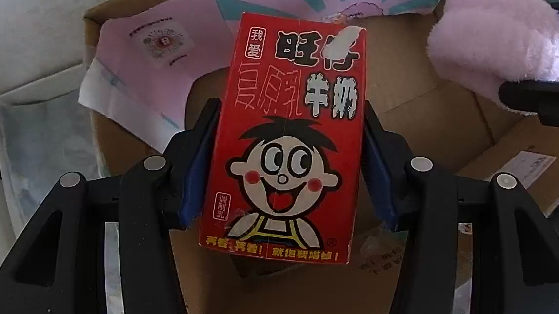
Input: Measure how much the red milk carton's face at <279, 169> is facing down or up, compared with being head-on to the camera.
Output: 6 deg up
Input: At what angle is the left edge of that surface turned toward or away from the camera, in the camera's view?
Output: 0 deg
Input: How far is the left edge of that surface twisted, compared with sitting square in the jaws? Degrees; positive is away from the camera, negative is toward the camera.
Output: -1
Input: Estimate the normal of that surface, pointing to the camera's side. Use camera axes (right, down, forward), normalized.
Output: (0.01, -0.15, -0.99)
